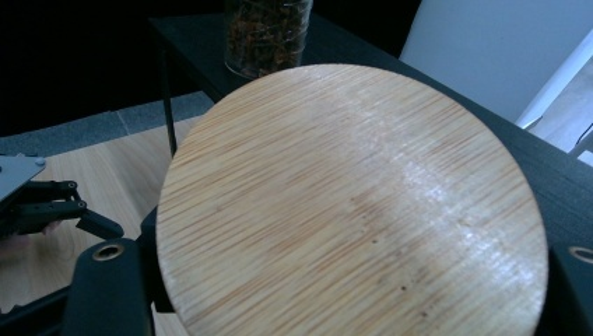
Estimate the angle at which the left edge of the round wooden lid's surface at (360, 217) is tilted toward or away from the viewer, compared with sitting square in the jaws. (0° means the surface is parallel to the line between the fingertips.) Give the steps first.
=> Normal (right, down, forward): (0.02, -0.50, -0.86)
Line between the fingertips: (1.00, 0.01, 0.01)
Result: 1° toward
